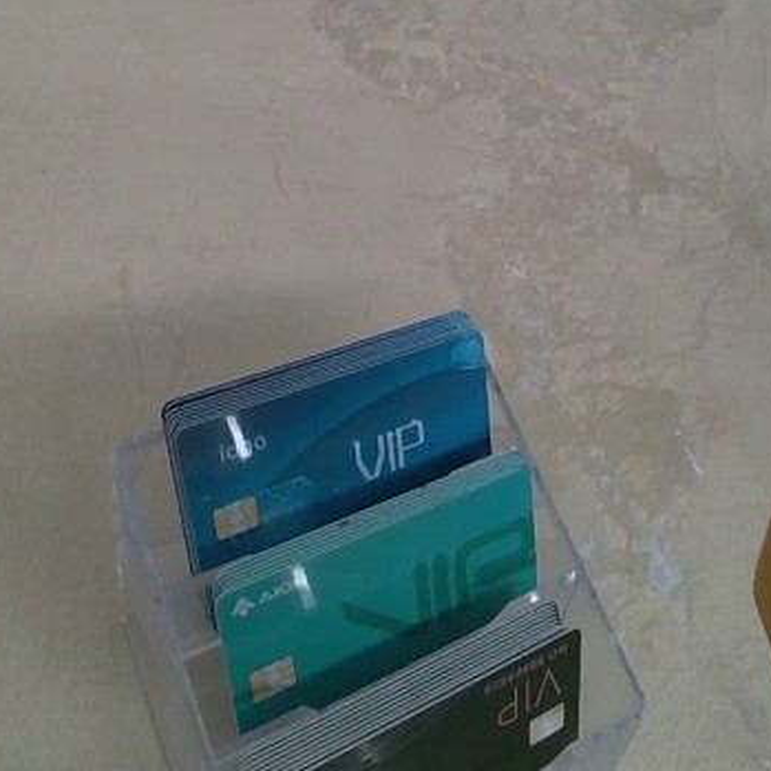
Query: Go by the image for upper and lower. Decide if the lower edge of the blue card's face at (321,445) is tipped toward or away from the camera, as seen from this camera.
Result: Away from the camera.
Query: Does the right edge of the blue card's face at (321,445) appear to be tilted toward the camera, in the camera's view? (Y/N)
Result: N
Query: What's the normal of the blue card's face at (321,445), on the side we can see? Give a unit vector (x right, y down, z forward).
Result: [0.52, 0.29, -0.81]
